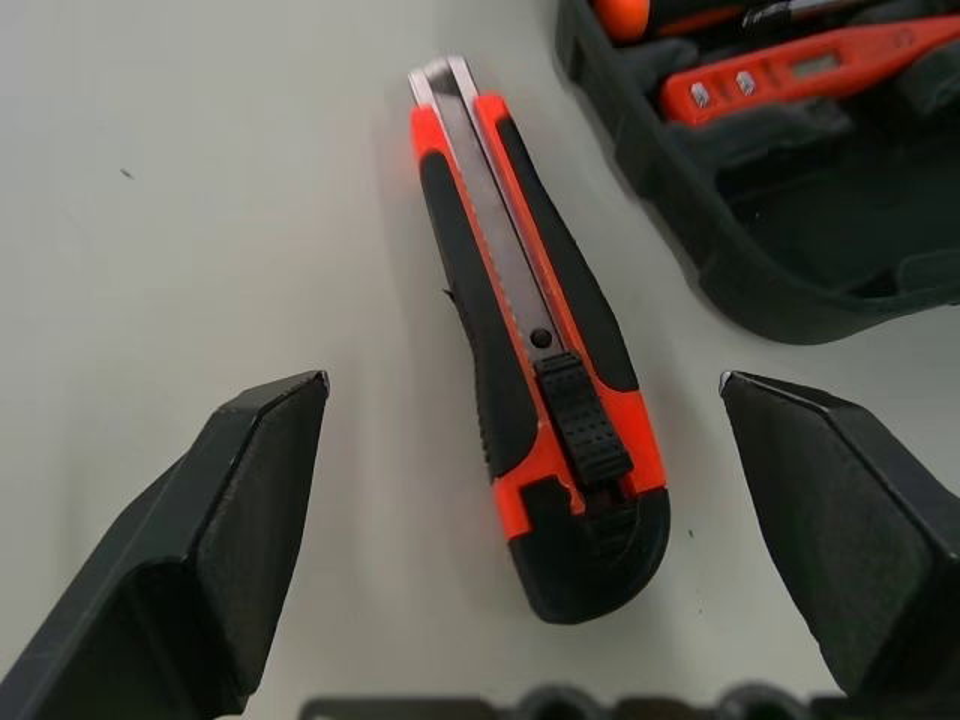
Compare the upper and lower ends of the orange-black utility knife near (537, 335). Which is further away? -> upper
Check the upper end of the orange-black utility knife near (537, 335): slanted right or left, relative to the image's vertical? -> left
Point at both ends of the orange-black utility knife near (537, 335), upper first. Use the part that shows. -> (449, 56) and (623, 611)
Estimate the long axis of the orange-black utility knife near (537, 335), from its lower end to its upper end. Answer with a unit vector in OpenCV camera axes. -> [-0.23, -0.88, 0.41]
